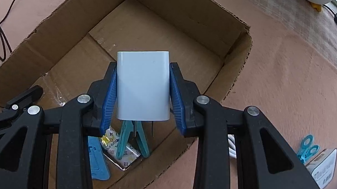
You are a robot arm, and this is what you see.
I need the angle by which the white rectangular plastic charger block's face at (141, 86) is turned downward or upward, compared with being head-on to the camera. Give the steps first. Normal (right, down, forward): x=0.07, y=0.00, z=-1.00
Result: Up by 3°.
